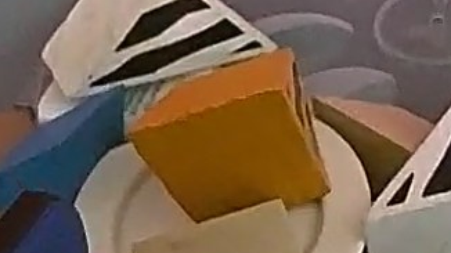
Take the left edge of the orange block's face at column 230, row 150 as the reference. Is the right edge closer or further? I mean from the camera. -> Further.
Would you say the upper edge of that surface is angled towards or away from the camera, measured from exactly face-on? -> Towards.
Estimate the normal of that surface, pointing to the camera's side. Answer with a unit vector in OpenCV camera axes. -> x=0.11, y=0.75, z=-0.66
